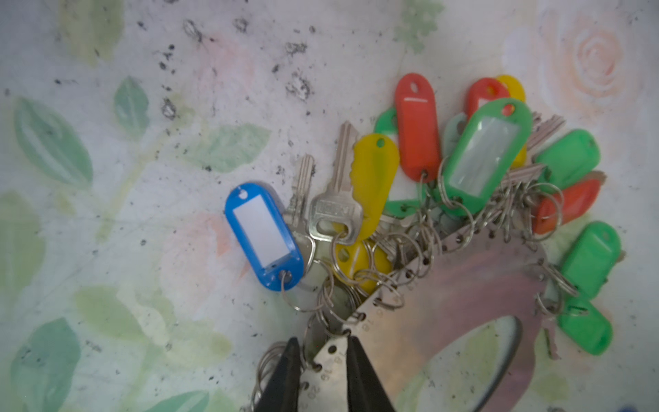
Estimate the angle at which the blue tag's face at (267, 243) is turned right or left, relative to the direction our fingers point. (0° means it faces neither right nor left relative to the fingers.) 7 degrees right
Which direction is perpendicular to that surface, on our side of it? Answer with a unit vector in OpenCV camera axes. x=0.14, y=-0.03, z=-0.99
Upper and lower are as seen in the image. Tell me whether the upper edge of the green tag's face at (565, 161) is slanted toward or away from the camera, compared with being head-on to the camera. away
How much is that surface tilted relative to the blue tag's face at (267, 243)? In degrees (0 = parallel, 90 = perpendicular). 4 degrees
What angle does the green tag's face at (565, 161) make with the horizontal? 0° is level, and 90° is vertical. 7 degrees
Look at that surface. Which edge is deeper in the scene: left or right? right
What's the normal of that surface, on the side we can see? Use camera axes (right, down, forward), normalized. x=0.18, y=-0.09, z=-0.98
